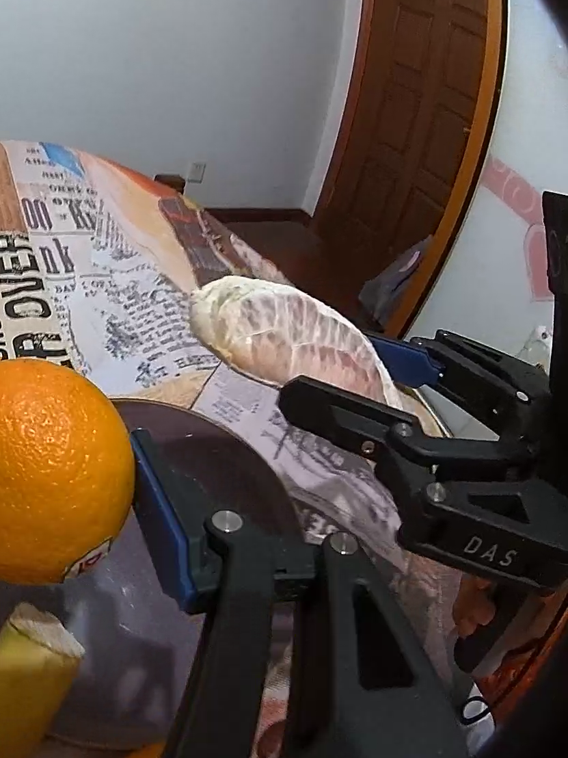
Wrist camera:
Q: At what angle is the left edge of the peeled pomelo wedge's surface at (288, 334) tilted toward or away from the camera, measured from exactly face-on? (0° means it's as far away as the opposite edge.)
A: toward the camera by 36°
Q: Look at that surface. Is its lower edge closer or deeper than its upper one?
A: closer
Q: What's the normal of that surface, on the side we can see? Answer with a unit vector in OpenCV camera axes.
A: [0.54, -0.29, -0.79]
